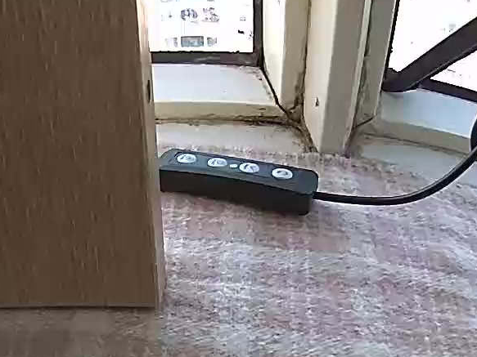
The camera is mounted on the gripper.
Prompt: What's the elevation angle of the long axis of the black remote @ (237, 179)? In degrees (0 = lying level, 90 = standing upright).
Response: 2 deg

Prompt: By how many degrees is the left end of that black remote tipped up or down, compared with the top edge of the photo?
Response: 10 deg up

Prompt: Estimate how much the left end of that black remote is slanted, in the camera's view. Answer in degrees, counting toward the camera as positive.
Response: -15

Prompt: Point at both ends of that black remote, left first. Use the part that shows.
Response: (157, 167) and (317, 196)

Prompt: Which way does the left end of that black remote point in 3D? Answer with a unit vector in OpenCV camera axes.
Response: (-0.95, -0.17, 0.25)

